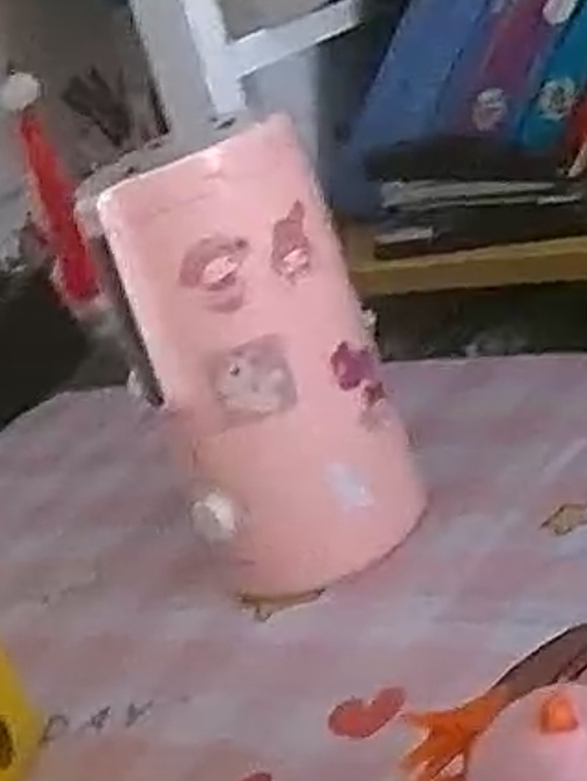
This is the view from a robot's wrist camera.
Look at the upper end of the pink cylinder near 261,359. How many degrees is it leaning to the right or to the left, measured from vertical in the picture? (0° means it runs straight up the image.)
Left by 19 degrees
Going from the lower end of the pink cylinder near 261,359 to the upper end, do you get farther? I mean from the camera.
No
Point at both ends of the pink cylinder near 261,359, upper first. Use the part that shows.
189,137 and 344,579
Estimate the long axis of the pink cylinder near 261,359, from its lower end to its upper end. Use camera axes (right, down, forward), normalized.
(-0.34, -0.89, -0.30)
